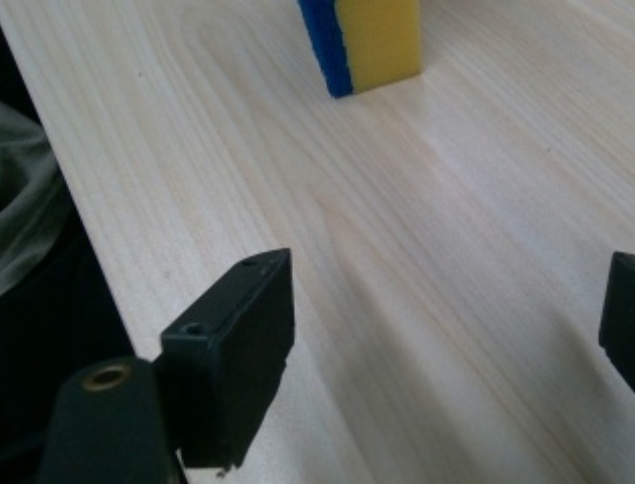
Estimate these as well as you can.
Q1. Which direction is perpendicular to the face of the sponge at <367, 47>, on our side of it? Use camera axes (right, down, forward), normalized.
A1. (0.20, 0.83, -0.52)

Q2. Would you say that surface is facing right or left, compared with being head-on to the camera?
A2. right

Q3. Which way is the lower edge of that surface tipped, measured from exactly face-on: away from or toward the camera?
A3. away

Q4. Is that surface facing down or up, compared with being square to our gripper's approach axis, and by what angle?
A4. down by 42 deg

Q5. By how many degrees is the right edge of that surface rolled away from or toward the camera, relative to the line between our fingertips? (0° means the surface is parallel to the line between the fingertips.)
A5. away by 17 deg

